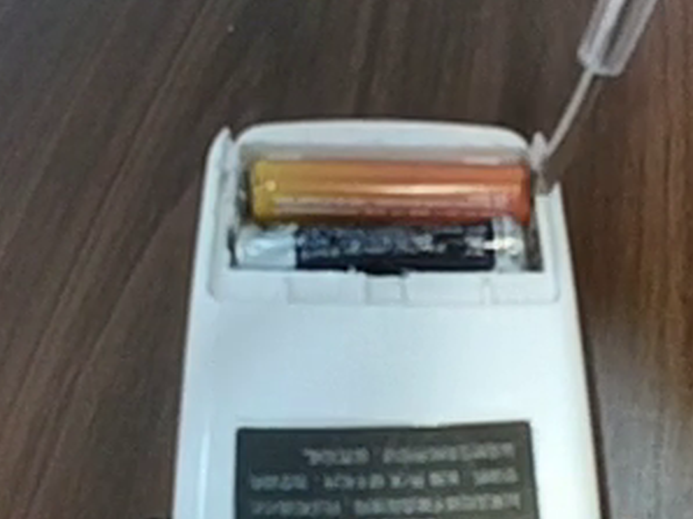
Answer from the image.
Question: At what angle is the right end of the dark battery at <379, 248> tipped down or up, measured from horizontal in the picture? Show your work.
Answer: Ends: right <524, 248>; left <233, 246>
Result: 0 deg

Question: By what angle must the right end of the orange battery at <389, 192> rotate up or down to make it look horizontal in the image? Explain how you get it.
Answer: Ends: right <529, 193>; left <249, 191>
Result: 0 deg

